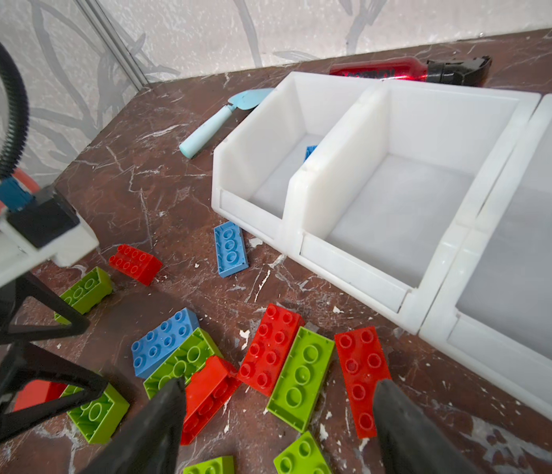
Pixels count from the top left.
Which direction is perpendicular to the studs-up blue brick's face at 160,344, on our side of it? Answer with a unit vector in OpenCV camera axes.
x=-0.31, y=-0.54, z=-0.78

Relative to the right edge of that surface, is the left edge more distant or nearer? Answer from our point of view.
More distant

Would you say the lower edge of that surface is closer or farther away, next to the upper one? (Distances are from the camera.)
Closer

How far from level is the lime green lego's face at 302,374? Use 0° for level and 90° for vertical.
1°

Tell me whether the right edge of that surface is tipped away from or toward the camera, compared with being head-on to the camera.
Toward

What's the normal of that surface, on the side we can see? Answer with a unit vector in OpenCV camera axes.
x=-0.33, y=-0.56, z=-0.76

